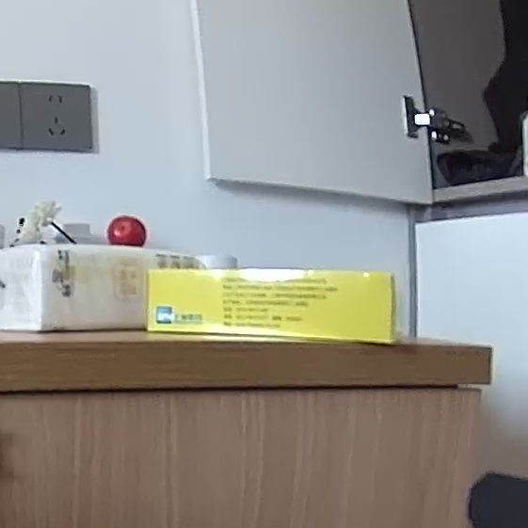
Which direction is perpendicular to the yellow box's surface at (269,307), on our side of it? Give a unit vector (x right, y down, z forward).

x=-0.30, y=-0.08, z=-0.95

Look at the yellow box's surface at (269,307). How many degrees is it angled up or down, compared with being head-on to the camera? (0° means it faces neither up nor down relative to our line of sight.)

Up by 2°.

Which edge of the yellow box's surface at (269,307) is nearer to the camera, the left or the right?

Right.

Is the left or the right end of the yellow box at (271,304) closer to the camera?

Right.

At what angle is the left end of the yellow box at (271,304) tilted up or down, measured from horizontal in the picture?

Up by 2°.

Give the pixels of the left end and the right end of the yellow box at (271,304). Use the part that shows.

(146,301) and (396,309)

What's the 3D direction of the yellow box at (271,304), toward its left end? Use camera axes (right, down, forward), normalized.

x=-0.95, y=0.01, z=0.30

